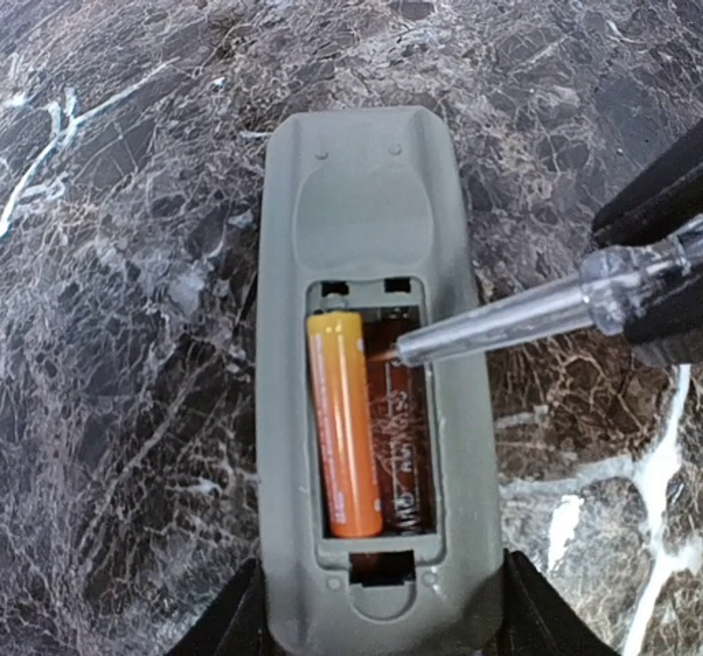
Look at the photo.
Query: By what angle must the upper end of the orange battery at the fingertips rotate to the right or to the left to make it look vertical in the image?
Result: turn it right by 7 deg
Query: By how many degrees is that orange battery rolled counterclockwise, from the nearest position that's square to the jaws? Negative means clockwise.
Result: 8
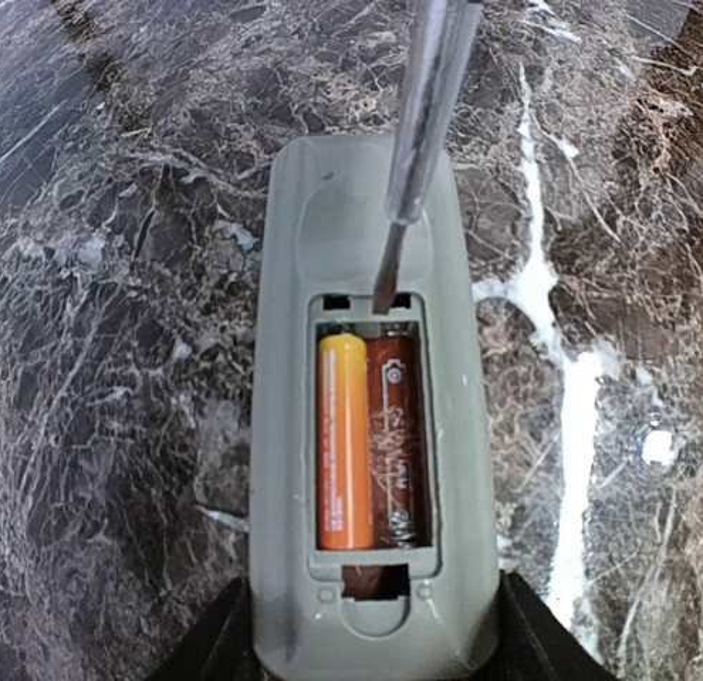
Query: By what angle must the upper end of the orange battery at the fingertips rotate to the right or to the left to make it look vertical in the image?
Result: turn it right by 1 deg
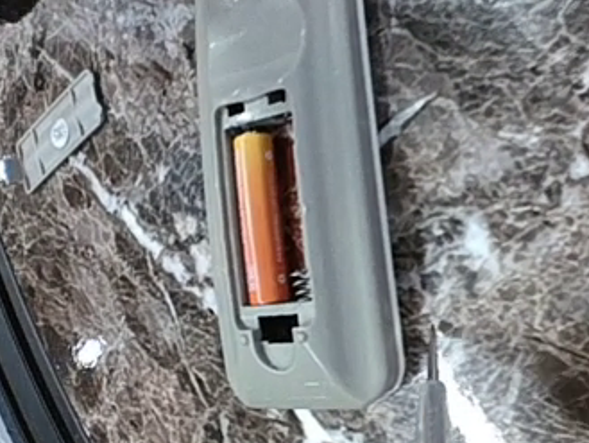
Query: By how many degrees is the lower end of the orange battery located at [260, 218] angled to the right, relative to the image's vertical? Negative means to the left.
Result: 5
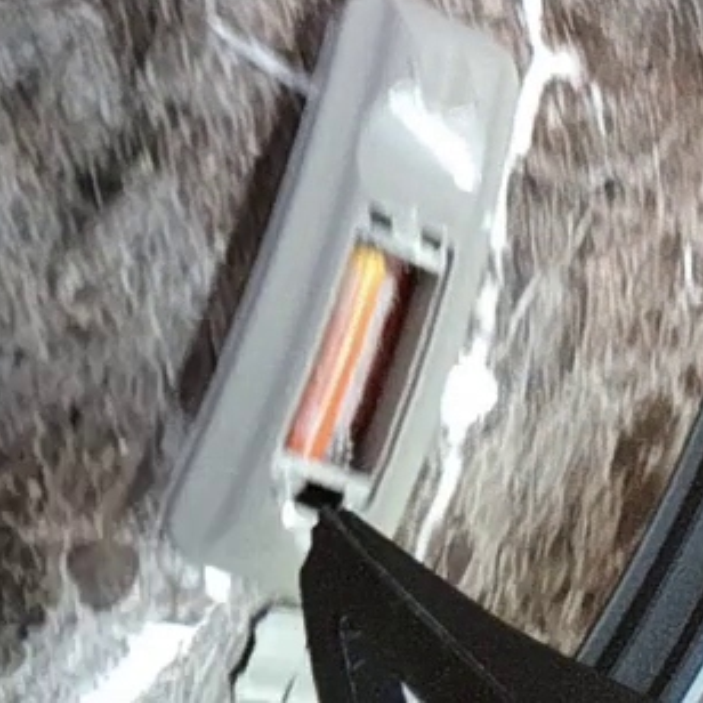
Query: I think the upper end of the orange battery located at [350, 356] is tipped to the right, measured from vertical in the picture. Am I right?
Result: yes
